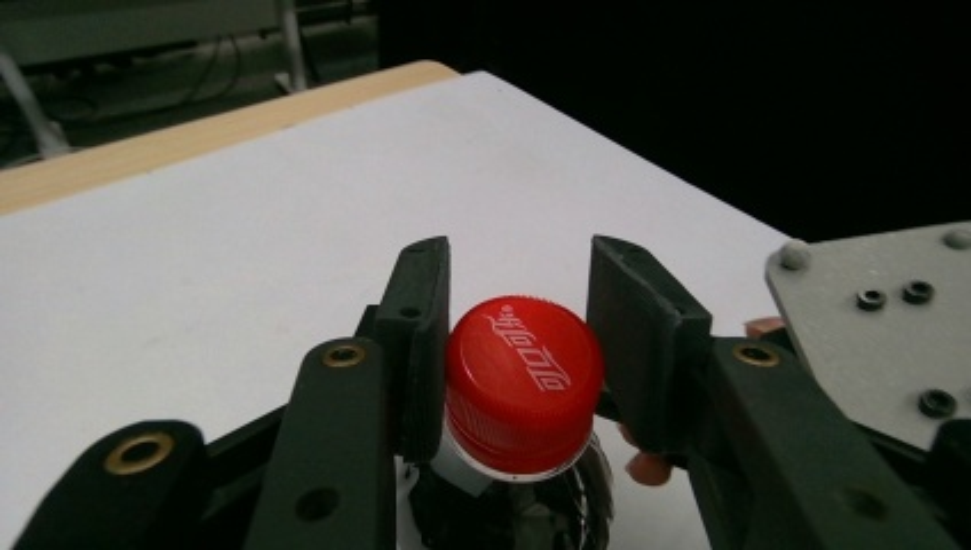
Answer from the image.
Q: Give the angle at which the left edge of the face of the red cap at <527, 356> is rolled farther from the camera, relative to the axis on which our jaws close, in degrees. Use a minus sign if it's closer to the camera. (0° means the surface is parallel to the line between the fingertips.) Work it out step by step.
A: Normal (right, down, forward): x=0.07, y=-0.75, z=-0.66
Line between the fingertips: x=1.00, y=0.00, z=0.00
Result: -4
